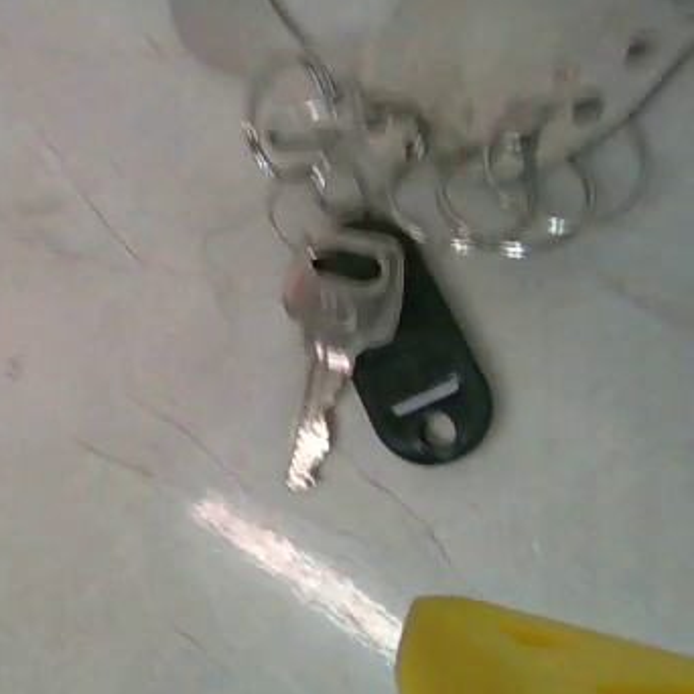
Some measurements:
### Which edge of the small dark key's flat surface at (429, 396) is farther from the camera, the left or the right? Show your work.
Normal (right, down, forward): [-0.42, 0.02, -0.91]
Result: The left edge.

